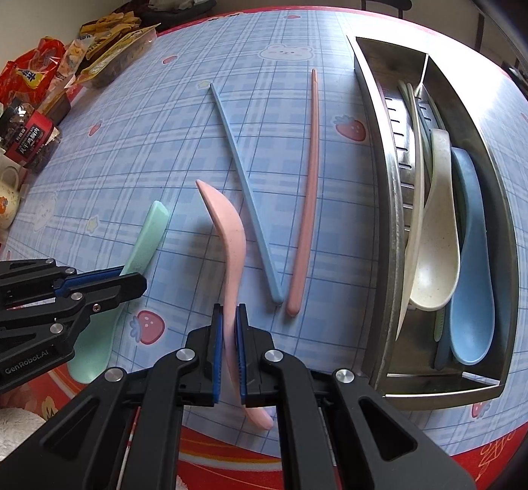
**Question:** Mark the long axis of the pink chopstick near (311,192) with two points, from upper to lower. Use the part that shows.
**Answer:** (314,68) and (291,316)

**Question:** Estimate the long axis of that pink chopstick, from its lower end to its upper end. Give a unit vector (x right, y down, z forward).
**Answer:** x=0.19, y=-0.94, z=0.27

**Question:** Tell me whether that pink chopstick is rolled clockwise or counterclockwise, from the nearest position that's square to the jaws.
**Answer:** Clockwise.

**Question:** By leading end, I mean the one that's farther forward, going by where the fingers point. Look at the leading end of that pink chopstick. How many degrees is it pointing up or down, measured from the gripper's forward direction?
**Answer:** 62 degrees up.

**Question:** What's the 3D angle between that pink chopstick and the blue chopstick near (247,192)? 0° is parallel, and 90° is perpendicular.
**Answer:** 26 degrees.

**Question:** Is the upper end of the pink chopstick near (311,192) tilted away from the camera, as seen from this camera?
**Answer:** Yes.

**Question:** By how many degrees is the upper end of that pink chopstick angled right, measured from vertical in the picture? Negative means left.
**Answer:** 5

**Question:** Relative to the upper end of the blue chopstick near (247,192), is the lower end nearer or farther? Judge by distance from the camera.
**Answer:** Nearer.

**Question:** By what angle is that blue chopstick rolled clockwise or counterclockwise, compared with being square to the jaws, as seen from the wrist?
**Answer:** 14 degrees counterclockwise.

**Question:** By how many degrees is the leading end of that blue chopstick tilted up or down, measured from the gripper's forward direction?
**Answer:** 55 degrees up.

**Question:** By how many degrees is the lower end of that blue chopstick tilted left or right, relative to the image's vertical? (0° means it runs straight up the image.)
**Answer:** 17 degrees right.

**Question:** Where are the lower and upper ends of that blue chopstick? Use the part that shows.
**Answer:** (278,304) and (211,83)

